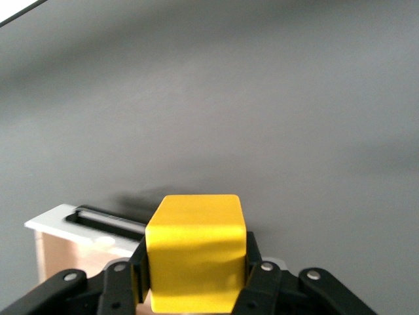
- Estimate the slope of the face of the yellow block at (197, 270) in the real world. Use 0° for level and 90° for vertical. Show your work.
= Normal (right, down, forward): [0.01, 0.17, -0.98]
Up: [-0.27, 0.29, -0.92]
Result: 18 degrees
